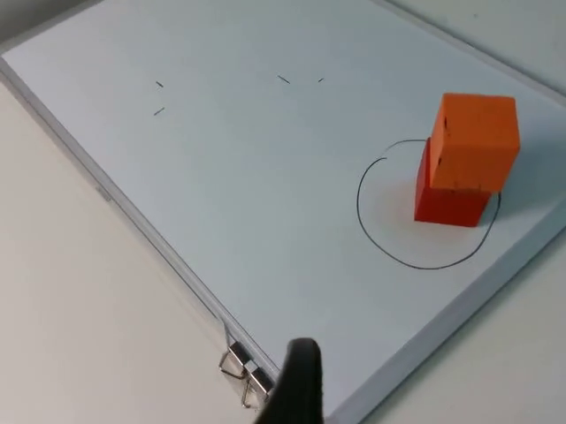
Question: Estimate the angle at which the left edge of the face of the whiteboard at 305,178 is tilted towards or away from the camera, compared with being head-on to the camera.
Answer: 4° away

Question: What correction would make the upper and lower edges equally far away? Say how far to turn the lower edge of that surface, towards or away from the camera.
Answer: turn it 39° away from the camera

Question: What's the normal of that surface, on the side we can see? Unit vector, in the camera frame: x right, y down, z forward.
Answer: [-0.08, -0.58, -0.81]

